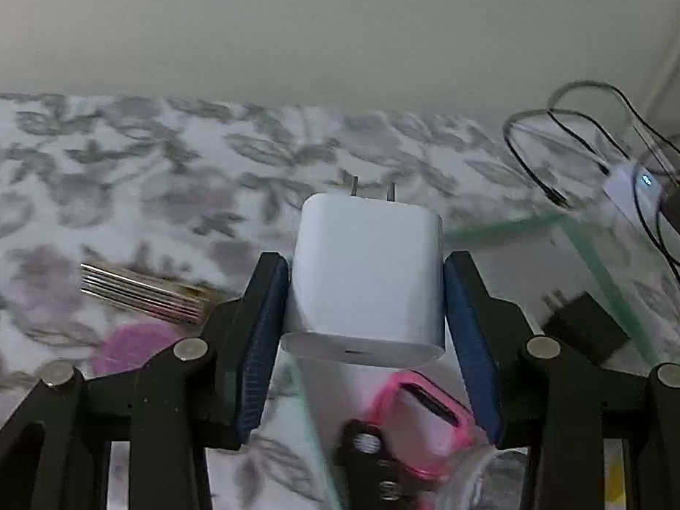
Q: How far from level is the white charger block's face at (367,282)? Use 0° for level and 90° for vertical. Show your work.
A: Normal (right, down, forward): x=0.17, y=-0.43, z=-0.89
Up: x=0.15, y=-0.57, z=-0.81
Result: 9°
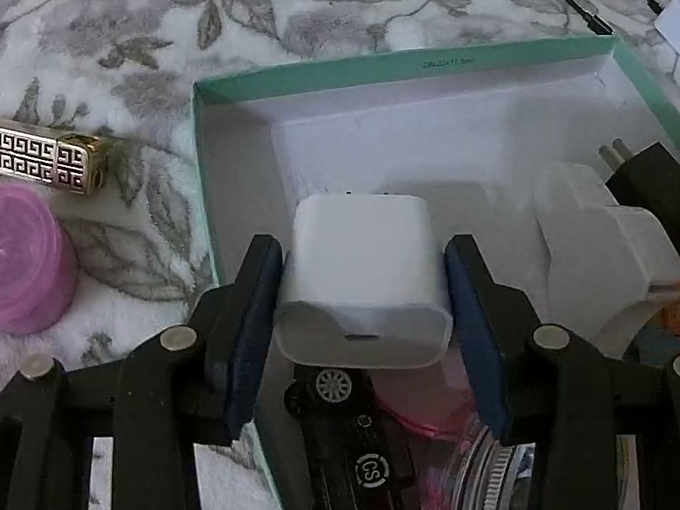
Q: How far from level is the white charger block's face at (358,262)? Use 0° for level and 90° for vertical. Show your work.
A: Normal (right, down, forward): x=0.05, y=-0.60, z=-0.80
Up: x=0.13, y=-0.39, z=-0.91
Result: 15°
